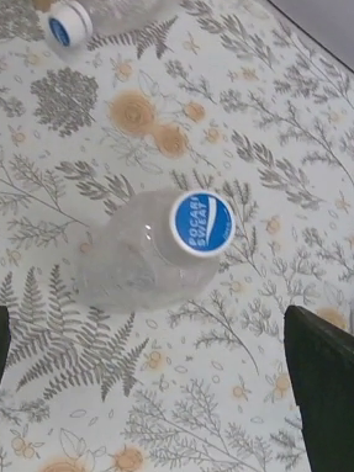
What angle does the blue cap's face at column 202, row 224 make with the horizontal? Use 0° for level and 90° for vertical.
3°
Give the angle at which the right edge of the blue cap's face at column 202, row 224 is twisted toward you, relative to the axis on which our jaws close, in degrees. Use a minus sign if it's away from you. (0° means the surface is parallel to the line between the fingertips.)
-16
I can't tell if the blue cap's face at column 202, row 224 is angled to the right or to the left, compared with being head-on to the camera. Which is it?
right
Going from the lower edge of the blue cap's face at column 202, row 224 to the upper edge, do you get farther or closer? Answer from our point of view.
farther
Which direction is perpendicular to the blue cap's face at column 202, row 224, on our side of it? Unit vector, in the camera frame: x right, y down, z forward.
[0.33, -0.20, -0.92]
